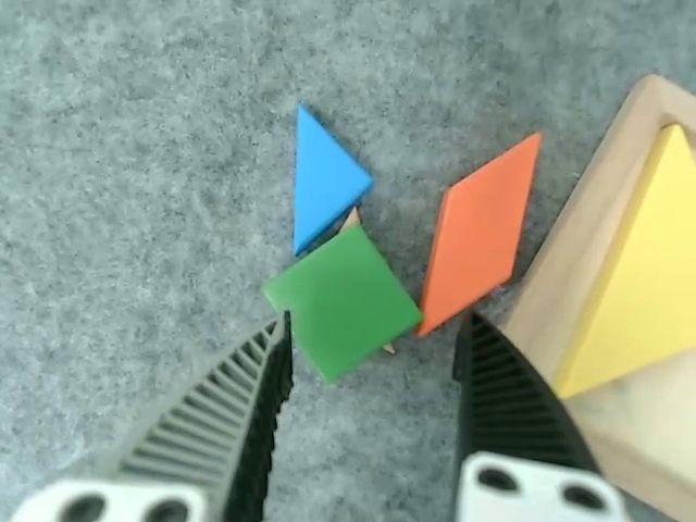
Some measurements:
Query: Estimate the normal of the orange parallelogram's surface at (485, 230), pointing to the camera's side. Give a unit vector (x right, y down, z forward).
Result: (0.03, 0.03, -1.00)
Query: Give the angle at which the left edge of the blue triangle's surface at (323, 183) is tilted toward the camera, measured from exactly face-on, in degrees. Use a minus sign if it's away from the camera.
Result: -3
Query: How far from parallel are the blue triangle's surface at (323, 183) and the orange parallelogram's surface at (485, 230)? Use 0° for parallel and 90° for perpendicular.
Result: 3°
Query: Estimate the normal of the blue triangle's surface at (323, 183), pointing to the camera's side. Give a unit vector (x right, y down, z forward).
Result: (0.00, -0.01, -1.00)
